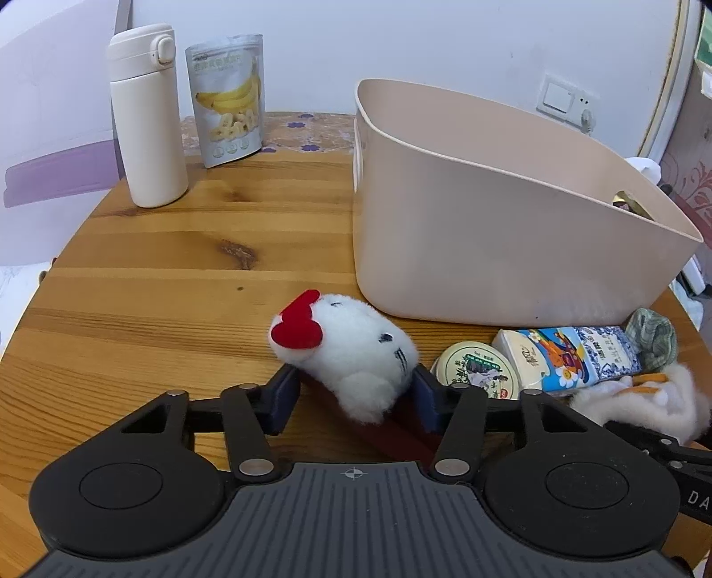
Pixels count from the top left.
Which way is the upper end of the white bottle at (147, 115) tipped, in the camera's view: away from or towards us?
towards

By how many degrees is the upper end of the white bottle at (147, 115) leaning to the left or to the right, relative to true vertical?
1 deg right

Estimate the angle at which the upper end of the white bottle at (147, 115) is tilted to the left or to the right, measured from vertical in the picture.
7 deg left

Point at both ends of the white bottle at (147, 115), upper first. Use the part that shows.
(142, 26) and (163, 205)

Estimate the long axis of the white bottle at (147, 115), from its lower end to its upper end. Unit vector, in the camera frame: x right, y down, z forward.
(0.15, -0.67, -0.72)

